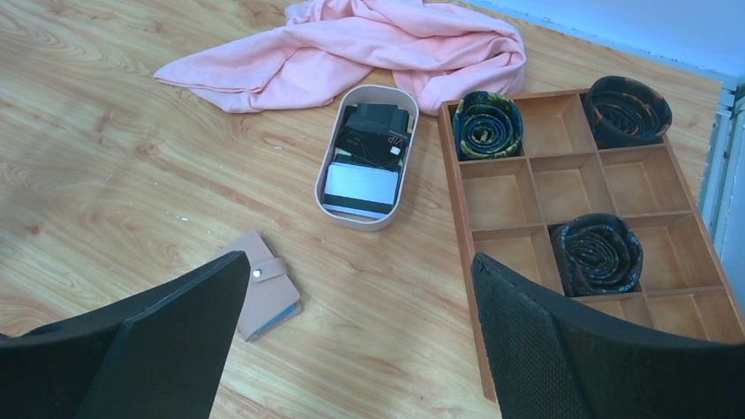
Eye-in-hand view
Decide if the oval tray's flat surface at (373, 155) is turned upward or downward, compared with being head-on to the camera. up
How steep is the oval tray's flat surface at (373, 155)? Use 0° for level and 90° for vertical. 3 deg
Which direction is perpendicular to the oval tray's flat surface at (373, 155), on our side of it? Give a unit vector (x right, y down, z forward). (-0.03, -0.30, -0.95)
